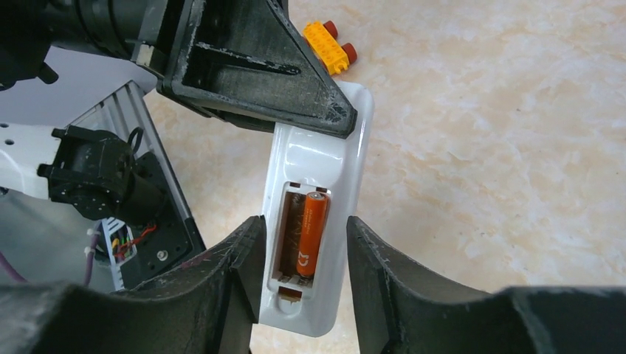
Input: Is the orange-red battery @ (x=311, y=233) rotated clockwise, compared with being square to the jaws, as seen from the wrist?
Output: yep
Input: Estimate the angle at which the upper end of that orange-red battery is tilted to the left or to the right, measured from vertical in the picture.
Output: 10 degrees right
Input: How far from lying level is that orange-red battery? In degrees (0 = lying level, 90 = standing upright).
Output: 32 degrees
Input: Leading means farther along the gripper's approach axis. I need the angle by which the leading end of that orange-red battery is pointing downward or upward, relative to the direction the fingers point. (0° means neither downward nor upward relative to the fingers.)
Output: 52 degrees up
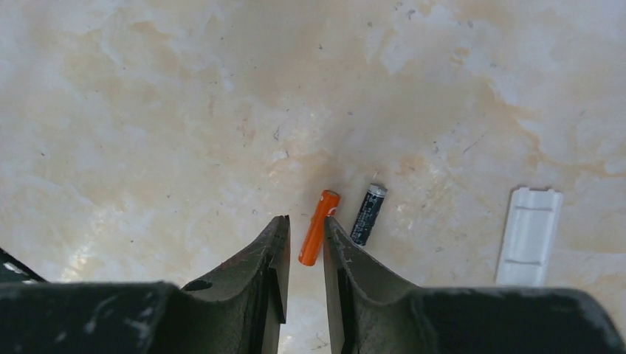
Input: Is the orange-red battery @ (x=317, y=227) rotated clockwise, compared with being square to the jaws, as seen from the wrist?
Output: yep
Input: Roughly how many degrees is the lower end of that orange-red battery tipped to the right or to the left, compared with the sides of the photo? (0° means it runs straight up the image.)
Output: 20 degrees left
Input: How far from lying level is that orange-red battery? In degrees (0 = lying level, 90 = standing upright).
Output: 5 degrees
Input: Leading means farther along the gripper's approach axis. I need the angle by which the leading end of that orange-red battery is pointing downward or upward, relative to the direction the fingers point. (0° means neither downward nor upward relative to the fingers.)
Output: 50 degrees up
